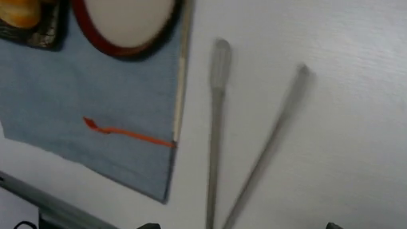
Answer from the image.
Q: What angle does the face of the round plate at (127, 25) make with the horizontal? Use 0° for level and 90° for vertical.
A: 2°
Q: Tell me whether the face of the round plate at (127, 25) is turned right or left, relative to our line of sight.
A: left
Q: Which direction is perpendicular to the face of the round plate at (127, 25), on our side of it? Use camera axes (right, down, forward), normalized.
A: (-0.54, -0.03, -0.84)
